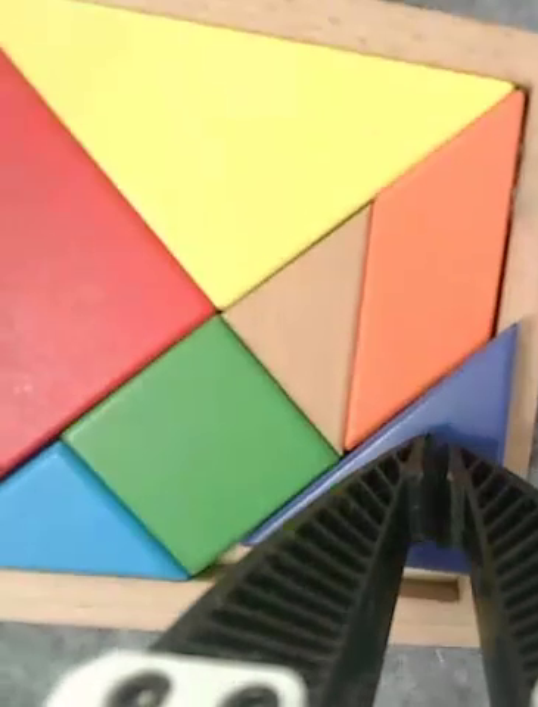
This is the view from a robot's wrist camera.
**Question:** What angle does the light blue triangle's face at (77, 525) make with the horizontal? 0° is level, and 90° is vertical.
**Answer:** 3 degrees.

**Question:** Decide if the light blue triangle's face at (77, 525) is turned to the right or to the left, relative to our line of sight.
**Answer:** To the left.

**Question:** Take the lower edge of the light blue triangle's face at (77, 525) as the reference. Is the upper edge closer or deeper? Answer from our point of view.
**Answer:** Closer.

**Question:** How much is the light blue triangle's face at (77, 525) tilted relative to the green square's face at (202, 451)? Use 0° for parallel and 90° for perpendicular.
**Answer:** 2 degrees.

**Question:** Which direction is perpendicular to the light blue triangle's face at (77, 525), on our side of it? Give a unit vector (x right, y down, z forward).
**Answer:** (-0.21, 0.15, -0.97)

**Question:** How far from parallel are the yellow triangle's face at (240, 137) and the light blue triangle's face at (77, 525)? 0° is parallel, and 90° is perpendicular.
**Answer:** 5 degrees.

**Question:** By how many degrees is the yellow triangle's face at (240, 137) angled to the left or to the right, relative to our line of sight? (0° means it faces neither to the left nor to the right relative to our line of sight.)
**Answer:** 12 degrees to the left.

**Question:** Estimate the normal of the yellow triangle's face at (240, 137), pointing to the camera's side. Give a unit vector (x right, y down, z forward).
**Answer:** (-0.17, 0.08, -0.98)

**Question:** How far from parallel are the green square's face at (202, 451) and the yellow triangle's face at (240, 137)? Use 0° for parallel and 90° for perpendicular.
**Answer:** 3 degrees.

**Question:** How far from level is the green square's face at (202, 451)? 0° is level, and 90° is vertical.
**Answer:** 1 degree.

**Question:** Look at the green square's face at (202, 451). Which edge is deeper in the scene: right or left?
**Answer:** The left edge.

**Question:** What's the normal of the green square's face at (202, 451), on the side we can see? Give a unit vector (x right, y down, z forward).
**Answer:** (-0.18, 0.12, -0.98)

